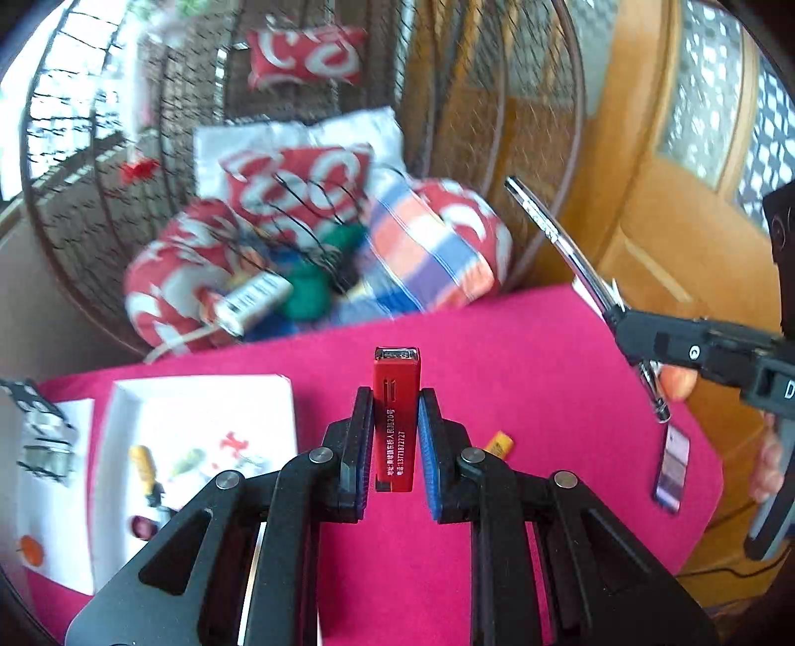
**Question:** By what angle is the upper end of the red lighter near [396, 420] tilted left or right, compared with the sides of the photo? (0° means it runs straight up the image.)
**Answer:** 3 degrees right

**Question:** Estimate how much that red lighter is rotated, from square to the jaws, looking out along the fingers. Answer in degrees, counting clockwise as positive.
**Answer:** 1

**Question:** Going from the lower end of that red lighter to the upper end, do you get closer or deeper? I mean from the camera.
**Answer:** Closer

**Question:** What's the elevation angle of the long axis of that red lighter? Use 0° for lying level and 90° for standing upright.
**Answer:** 66 degrees

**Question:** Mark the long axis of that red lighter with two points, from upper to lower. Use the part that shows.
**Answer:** [400, 346] and [393, 492]

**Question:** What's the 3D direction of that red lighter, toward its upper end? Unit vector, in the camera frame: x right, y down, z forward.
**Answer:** x=0.03, y=-0.92, z=-0.38

